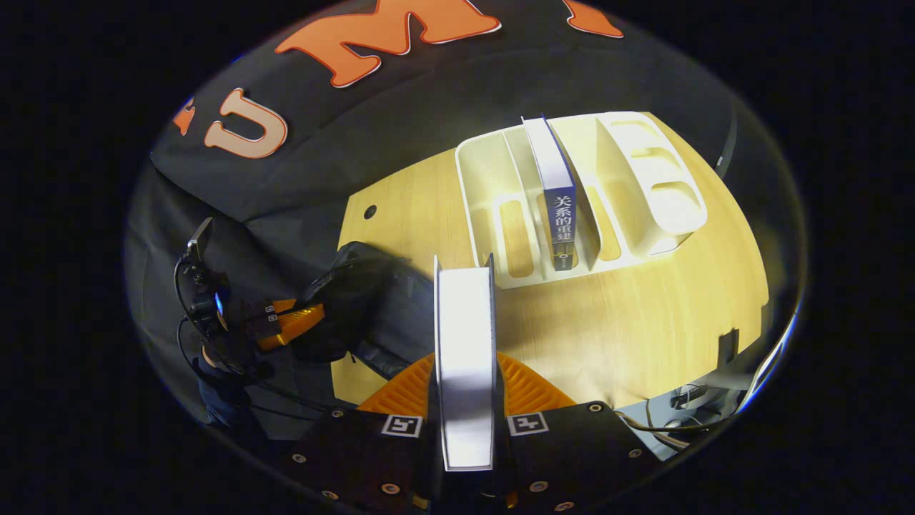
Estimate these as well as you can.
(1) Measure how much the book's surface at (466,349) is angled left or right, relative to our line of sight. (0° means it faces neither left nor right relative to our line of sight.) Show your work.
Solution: Normal (right, down, forward): (-0.07, -0.40, -0.92)
Result: 2 degrees left
